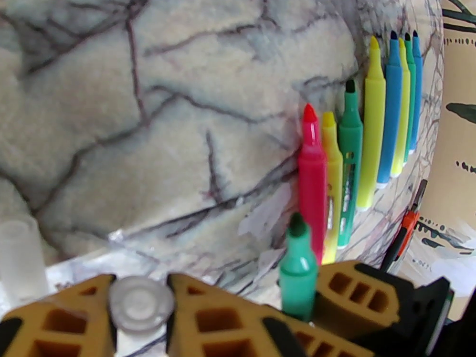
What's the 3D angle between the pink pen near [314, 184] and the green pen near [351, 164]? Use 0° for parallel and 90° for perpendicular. 6 deg.
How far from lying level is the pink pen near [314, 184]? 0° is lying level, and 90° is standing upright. 8 deg.
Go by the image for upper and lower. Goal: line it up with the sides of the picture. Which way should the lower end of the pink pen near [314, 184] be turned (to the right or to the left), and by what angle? Turn it to the left by 3 deg.
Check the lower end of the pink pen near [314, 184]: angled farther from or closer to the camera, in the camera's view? Farther from the camera.
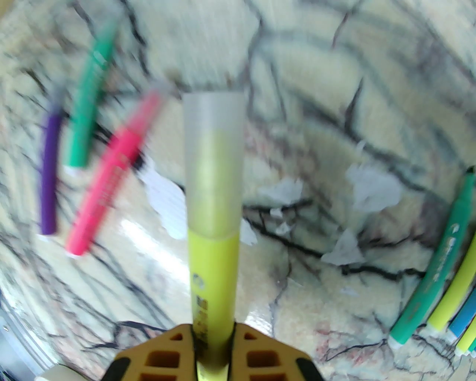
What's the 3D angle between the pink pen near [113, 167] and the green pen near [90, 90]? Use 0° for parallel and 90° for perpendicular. 27 deg.
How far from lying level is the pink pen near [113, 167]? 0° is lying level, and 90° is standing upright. 4 deg.
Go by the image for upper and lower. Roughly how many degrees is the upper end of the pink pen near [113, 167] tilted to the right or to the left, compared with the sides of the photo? To the right by 28 deg.
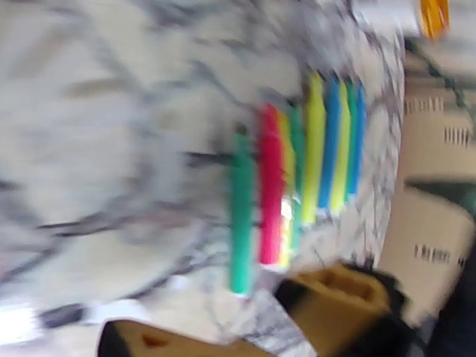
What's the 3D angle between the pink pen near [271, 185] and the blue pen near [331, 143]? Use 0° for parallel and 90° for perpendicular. 19 deg.
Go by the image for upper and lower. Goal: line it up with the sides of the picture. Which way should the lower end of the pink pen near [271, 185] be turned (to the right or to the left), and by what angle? Turn it to the left by 1 deg.
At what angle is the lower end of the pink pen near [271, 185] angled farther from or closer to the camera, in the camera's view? Farther from the camera by 22 deg.
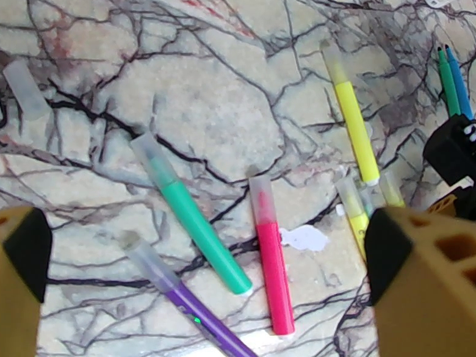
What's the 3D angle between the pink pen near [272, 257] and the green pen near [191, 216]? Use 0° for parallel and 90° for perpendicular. 26 deg.
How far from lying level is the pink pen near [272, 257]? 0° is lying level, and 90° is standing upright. 2 deg.
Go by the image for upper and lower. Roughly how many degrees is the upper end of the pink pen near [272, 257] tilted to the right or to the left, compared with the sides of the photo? To the left by 9 deg.
